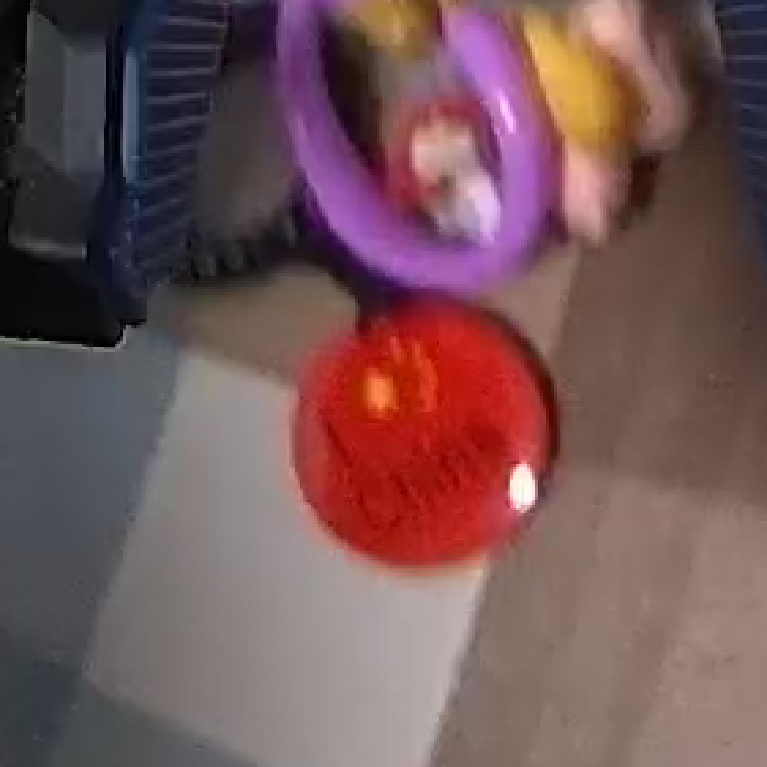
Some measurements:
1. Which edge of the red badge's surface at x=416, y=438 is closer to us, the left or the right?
right
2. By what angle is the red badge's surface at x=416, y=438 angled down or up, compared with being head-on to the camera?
1° up
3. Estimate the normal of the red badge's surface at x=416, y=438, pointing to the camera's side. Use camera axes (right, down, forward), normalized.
[-0.55, -0.05, -0.83]
